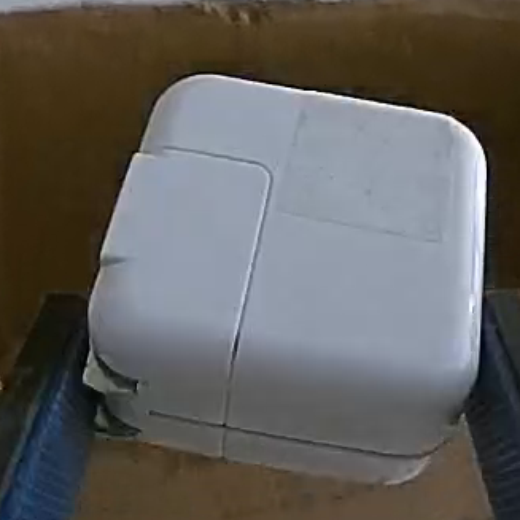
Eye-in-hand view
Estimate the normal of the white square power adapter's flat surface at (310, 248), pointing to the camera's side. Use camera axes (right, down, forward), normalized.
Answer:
(0.08, -0.53, -0.84)
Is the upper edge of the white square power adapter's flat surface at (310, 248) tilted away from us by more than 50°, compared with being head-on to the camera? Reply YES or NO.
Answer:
NO
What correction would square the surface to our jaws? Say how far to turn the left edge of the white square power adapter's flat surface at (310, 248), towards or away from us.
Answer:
turn it away from us by 5°
